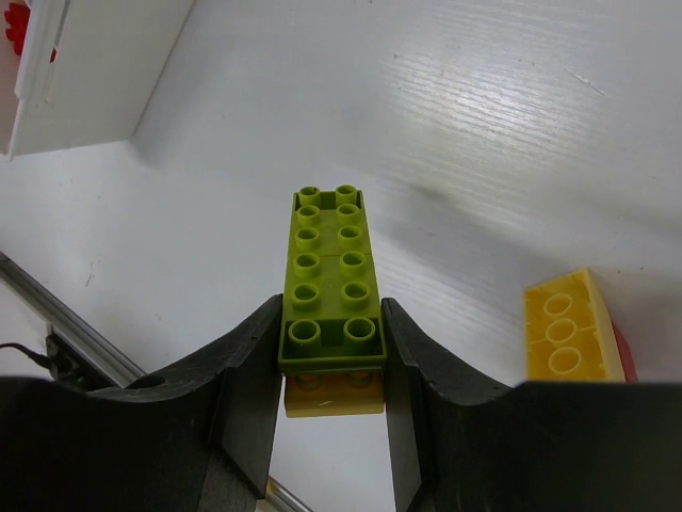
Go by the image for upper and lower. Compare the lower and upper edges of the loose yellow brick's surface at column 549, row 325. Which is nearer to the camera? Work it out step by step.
Normal (right, down, forward): (-0.63, -0.70, -0.33)
Result: the lower edge

